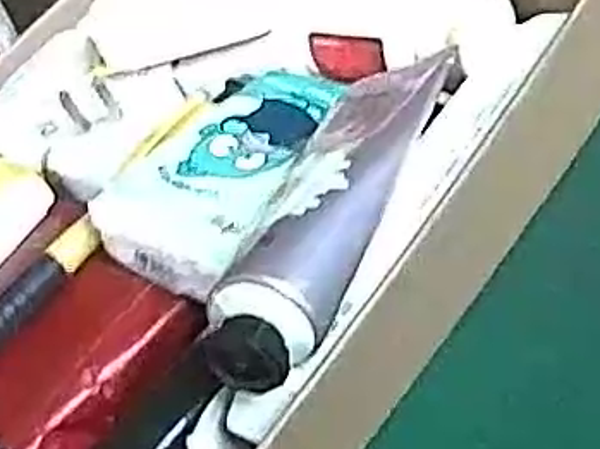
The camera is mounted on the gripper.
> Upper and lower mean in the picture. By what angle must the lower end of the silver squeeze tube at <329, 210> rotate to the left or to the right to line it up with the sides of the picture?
turn it to the right by 29°
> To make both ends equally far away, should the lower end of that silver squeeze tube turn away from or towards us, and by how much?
turn it away from us by 46°
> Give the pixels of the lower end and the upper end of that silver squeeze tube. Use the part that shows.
<230, 385> and <427, 35>
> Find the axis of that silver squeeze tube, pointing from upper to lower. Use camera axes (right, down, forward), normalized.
[-0.37, 0.64, -0.67]
